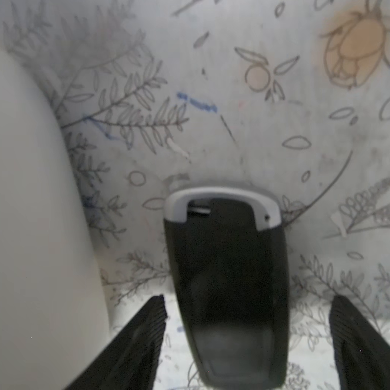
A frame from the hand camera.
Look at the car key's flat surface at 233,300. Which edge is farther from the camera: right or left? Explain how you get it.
Normal (right, down, forward): [-0.31, 0.31, -0.90]
Result: left
